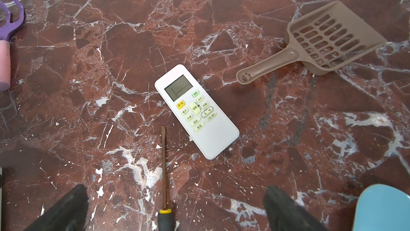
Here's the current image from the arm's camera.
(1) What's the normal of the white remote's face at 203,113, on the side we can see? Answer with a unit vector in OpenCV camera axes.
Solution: x=0.01, y=-0.27, z=-0.96
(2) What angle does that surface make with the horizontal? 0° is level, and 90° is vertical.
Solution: 1°
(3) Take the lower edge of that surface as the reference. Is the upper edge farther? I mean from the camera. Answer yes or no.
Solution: Yes
